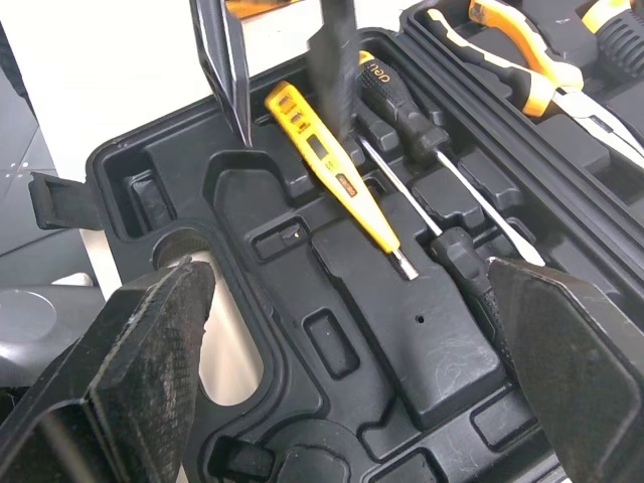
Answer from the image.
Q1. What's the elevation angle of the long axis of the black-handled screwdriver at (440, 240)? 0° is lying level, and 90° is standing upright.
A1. 3 degrees.

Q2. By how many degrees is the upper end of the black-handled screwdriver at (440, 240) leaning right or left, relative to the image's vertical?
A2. 35 degrees left.

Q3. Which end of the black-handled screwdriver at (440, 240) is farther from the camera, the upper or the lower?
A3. Upper.

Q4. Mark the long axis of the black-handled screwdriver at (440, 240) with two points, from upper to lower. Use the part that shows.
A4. (363, 132) and (525, 360)

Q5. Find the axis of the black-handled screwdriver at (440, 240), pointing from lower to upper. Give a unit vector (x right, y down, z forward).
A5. x=-0.40, y=-0.77, z=0.50

